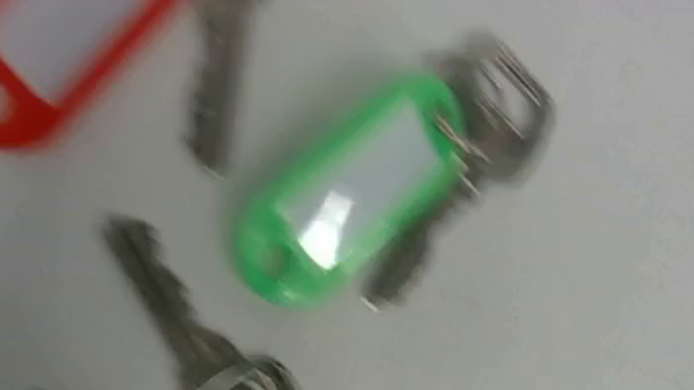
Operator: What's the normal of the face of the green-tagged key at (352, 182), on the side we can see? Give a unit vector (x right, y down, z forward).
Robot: [0.44, 0.03, -0.90]
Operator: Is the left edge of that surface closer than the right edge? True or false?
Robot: true
